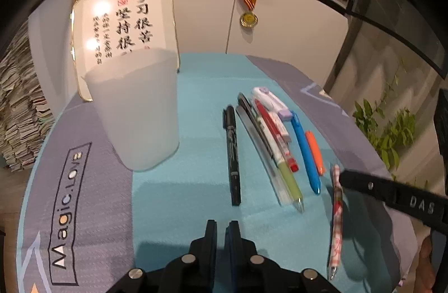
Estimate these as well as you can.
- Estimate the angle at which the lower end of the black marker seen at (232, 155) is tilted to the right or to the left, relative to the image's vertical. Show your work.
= Ends: lower (236, 206); upper (227, 105)
Result: 5 deg to the right
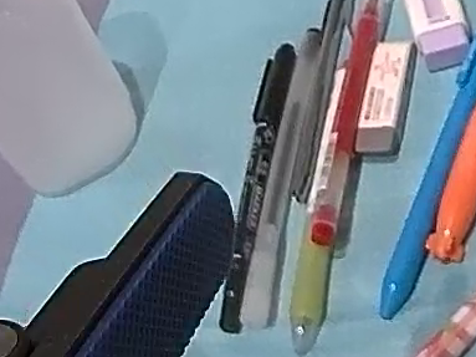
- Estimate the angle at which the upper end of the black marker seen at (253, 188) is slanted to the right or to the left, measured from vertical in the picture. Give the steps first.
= Ends: upper (284, 42); lower (229, 333)
Result: 11 deg to the right
